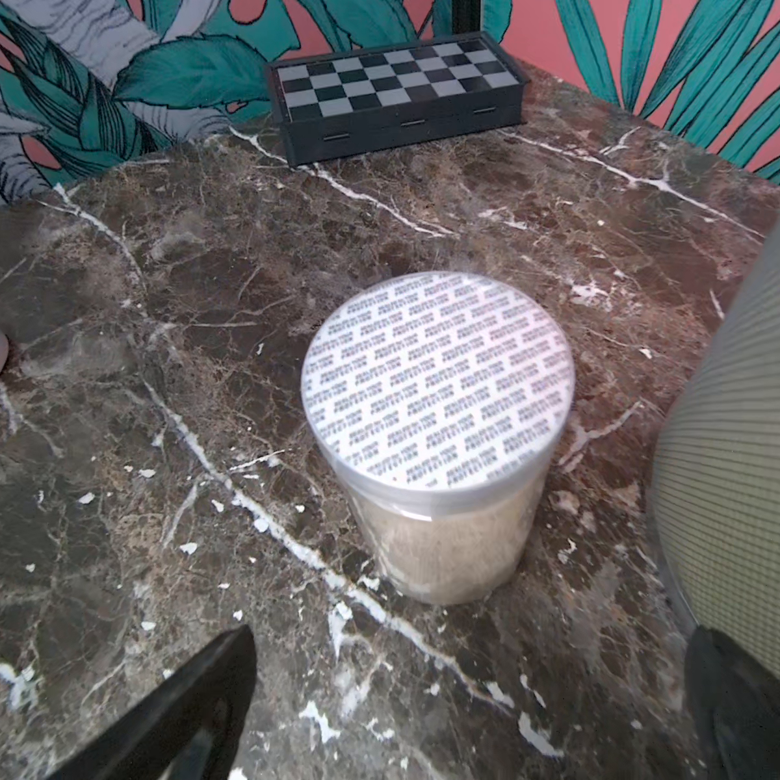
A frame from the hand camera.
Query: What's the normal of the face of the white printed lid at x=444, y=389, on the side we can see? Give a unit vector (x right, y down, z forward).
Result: [-0.12, -0.62, -0.77]
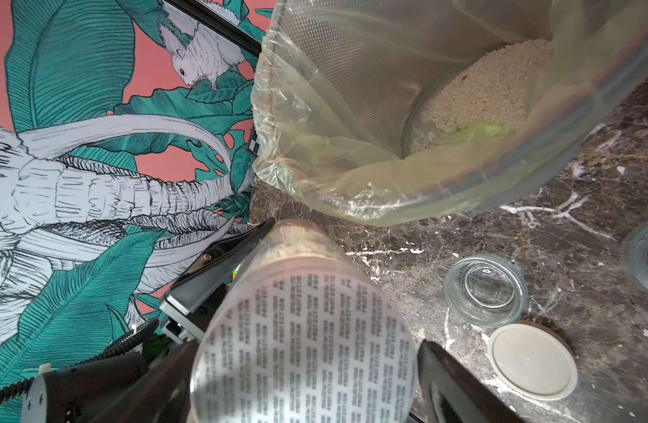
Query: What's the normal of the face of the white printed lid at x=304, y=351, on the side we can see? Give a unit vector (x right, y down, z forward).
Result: [0.17, 0.05, -0.98]
